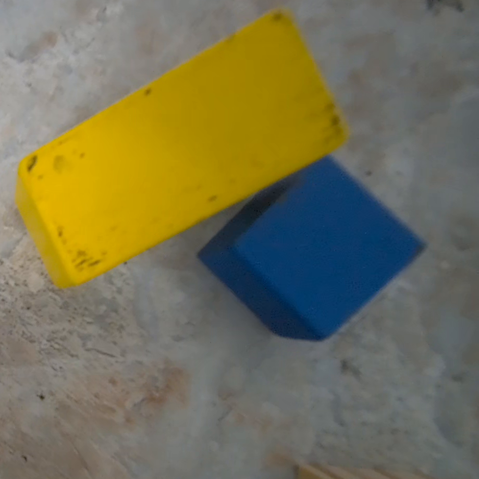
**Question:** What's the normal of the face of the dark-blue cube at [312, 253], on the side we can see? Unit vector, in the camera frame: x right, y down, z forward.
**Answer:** (0.50, -0.15, -0.85)

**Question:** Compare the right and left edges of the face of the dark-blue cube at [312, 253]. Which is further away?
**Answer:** Right.

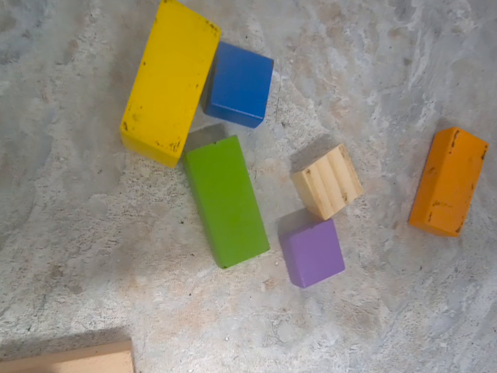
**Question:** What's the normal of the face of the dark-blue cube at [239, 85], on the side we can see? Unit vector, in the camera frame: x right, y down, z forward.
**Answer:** (0.31, -0.13, -0.94)

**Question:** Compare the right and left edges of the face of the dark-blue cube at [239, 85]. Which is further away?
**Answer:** Right.

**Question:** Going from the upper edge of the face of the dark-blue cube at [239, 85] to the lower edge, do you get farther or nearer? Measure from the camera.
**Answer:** Nearer.

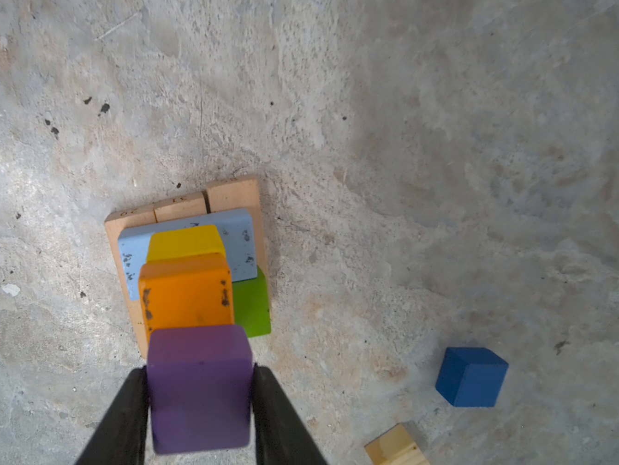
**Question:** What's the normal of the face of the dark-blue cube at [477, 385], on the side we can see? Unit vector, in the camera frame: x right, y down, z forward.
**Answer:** (0.39, 0.29, -0.87)

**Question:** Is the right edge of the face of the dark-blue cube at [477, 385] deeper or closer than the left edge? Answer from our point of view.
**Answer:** Deeper.

